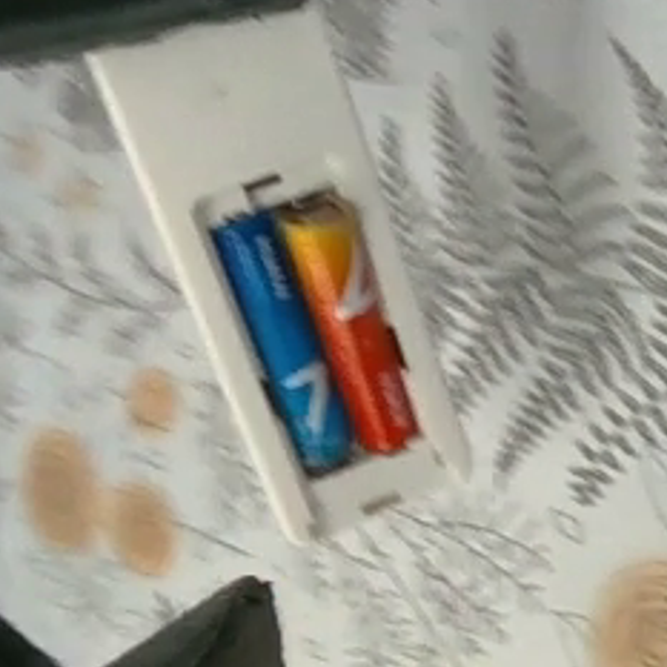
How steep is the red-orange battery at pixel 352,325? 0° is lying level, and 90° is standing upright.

21 degrees

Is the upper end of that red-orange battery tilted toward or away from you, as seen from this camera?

Toward me

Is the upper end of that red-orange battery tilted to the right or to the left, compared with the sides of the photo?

To the left

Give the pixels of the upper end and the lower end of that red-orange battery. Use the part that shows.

310,195 and 393,452

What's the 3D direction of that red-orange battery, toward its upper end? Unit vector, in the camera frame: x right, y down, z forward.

x=-0.30, y=-0.92, z=-0.24

